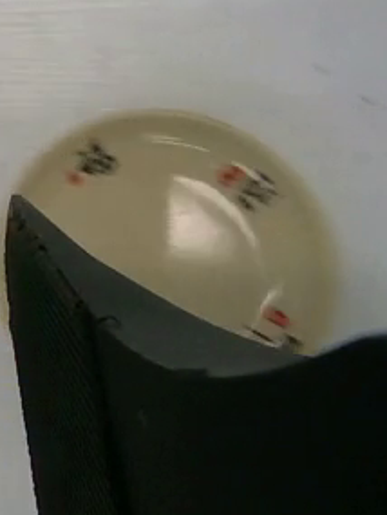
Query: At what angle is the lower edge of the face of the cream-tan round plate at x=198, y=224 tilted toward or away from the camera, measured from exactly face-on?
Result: 10° away from the camera
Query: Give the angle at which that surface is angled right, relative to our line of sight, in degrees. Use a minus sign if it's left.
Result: 0
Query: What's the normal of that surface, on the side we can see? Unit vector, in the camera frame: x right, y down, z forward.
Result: (0.00, 0.21, -0.98)
